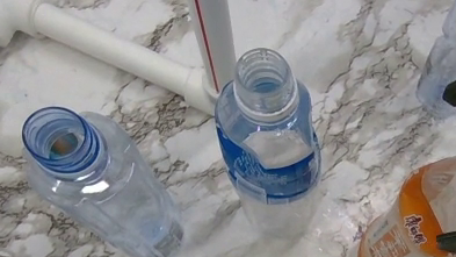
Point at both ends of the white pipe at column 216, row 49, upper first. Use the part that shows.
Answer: column 209, row 0 and column 222, row 95
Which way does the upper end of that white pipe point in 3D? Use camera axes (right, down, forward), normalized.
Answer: (-0.04, -0.46, -0.89)
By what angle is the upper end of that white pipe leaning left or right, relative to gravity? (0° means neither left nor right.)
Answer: Right by 1 deg
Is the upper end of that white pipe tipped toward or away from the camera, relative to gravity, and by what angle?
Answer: 0 deg
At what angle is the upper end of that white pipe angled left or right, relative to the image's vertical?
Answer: Left by 8 deg
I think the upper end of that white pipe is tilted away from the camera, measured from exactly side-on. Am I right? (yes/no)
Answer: No
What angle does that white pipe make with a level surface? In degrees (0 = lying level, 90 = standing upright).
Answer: 88 deg
